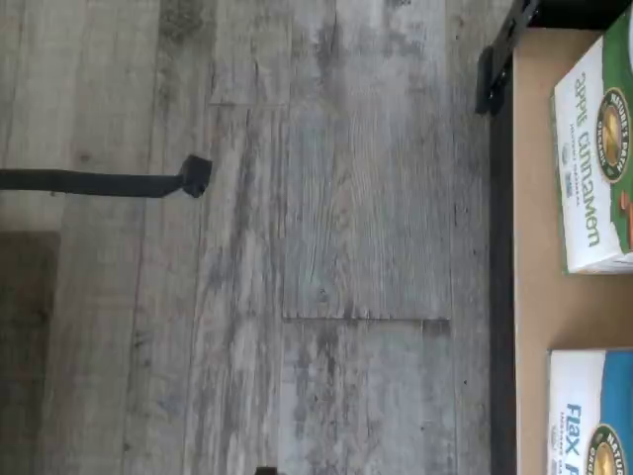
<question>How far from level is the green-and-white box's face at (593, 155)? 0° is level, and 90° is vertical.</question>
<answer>88 deg</answer>
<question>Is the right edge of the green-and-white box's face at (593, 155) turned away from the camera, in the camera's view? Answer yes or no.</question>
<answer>no</answer>
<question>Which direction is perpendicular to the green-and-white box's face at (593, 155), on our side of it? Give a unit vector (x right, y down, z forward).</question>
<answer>[-1.00, 0.01, 0.02]</answer>
